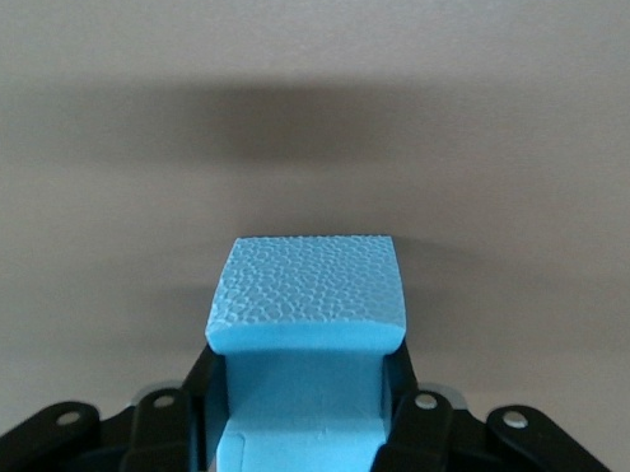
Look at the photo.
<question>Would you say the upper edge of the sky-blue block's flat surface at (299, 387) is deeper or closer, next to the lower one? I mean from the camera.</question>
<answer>Closer.</answer>
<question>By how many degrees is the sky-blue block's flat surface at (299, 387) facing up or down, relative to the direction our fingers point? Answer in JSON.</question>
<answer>{"direction": "none", "degrees": 0}</answer>
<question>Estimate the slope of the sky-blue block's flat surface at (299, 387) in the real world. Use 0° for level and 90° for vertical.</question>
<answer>13°.</answer>
